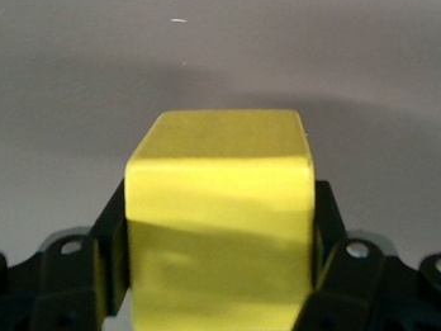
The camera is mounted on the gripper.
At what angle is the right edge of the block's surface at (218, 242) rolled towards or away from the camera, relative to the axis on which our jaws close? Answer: 1° towards
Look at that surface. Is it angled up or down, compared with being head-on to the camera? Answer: down
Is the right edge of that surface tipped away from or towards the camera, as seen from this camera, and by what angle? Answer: 6° towards
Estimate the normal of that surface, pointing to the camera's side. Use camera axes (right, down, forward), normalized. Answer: x=-0.09, y=0.34, z=-0.94
